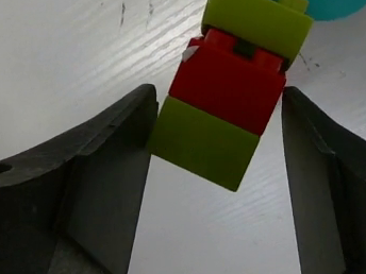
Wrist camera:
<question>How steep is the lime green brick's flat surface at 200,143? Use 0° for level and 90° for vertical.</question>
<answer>13 degrees</answer>
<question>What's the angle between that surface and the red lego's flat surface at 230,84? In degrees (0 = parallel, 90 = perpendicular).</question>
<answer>2 degrees</answer>
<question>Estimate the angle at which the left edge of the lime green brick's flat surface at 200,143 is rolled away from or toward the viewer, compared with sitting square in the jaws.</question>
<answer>5 degrees away from the viewer</answer>
